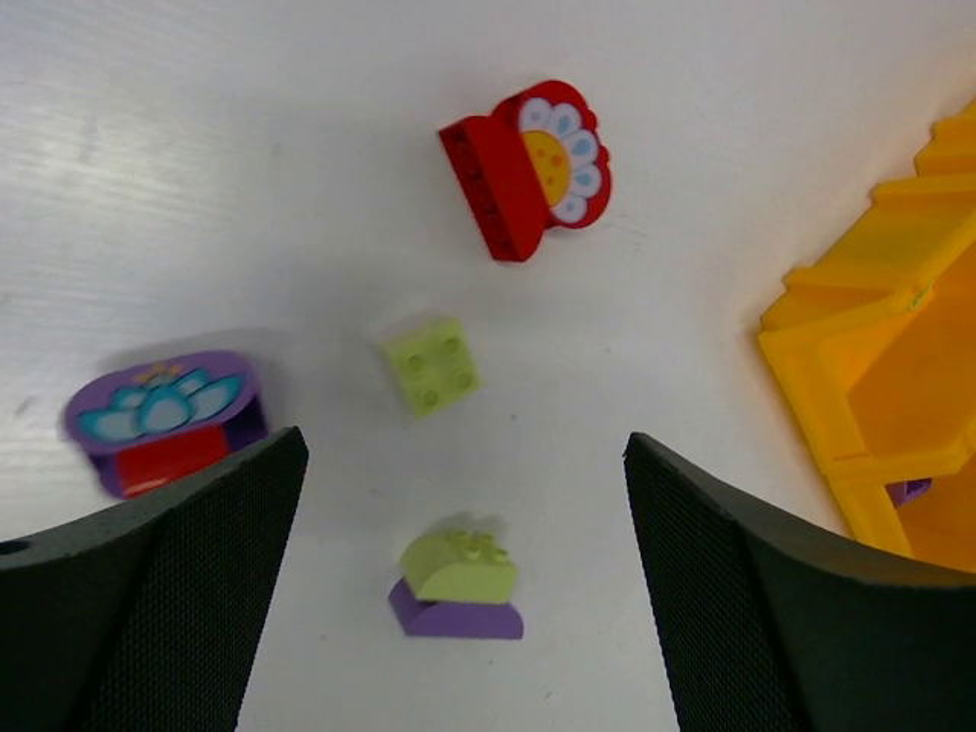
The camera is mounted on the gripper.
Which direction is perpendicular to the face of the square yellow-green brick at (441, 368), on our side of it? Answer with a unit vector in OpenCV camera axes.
(0.39, 0.21, -0.90)
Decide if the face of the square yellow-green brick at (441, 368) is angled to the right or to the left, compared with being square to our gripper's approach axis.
to the right
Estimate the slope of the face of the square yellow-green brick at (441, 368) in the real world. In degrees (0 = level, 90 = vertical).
1 degree
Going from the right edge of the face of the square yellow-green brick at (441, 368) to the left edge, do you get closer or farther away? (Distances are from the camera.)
closer
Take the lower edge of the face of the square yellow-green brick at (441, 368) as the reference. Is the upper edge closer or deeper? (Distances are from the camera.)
closer
